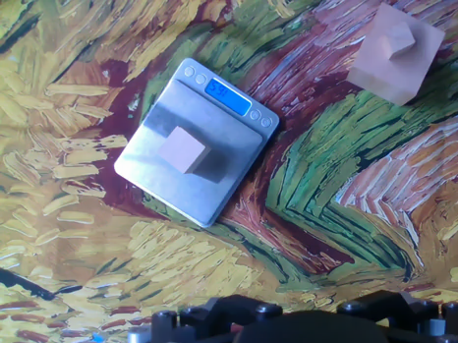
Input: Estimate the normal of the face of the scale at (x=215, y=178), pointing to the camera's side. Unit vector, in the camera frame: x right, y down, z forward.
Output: [-0.17, -0.01, -0.99]
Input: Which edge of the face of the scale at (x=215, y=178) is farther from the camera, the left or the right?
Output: left
